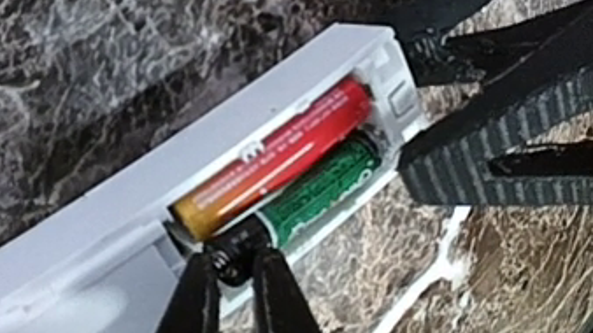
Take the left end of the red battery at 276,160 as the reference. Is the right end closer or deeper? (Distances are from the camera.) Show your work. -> Ends: right 367,92; left 182,225
Axis, left to right (right, down, forward): [0.75, -0.56, 0.35]
Result: deeper
